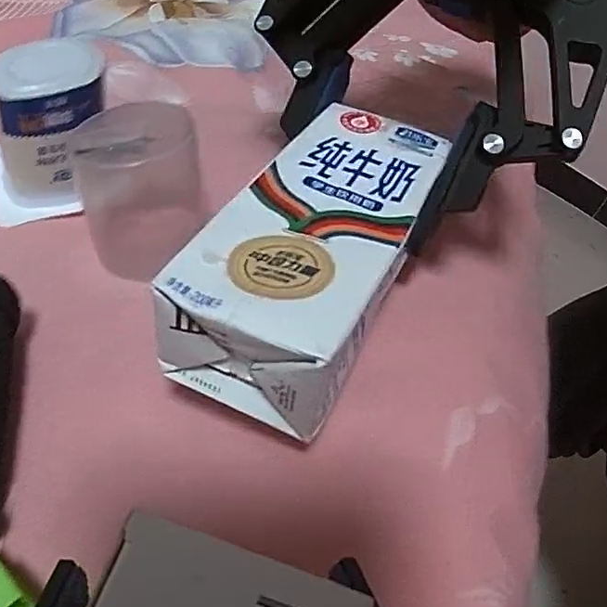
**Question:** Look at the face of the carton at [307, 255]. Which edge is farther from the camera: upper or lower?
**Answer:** the upper edge

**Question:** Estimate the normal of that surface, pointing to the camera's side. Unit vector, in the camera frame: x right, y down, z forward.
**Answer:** x=0.10, y=-0.70, z=-0.70

